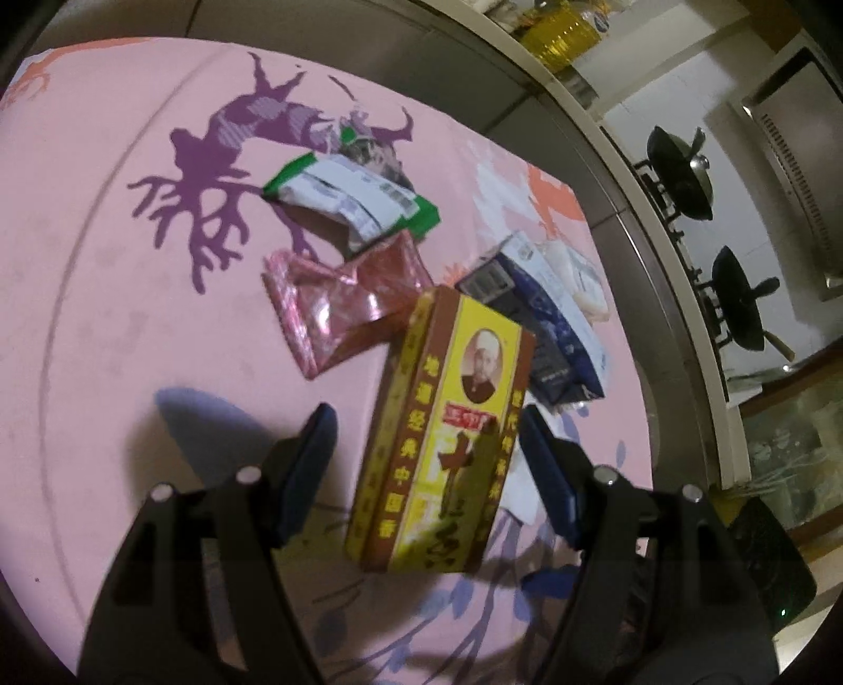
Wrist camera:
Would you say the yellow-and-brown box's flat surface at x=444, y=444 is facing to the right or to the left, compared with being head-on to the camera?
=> right
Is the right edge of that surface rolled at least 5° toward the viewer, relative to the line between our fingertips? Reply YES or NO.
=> NO
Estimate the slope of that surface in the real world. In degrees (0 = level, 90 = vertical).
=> 17°
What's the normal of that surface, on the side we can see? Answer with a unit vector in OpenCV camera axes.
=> x=0.42, y=-0.15, z=-0.90
